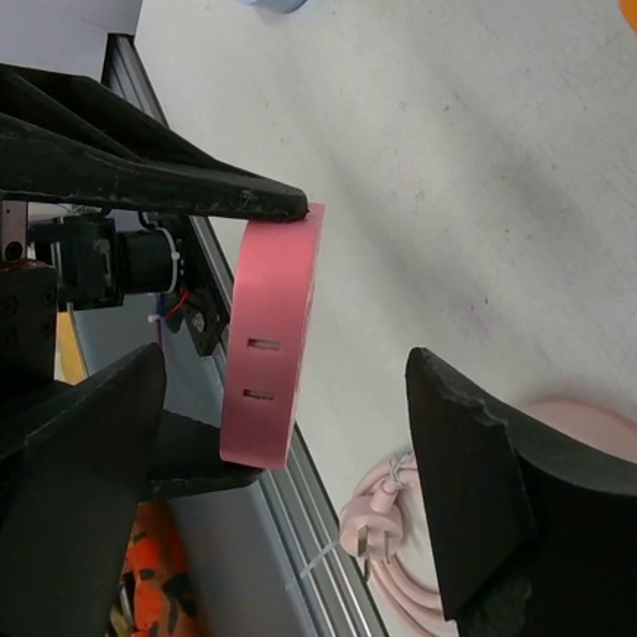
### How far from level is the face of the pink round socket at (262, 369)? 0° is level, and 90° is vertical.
51 degrees

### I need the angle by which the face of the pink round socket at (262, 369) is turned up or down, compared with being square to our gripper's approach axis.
34 degrees up

